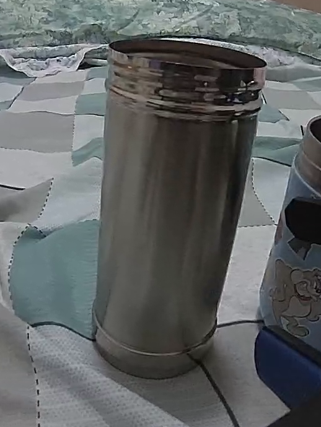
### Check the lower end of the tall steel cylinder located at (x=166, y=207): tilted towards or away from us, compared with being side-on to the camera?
away

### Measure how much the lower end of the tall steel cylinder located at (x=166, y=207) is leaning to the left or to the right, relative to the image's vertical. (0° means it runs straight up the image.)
left by 8°

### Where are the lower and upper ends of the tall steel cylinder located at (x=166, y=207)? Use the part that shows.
(x=140, y=377) and (x=188, y=37)

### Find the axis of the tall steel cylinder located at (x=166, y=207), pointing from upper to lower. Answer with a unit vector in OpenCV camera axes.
[-0.12, 0.88, 0.46]

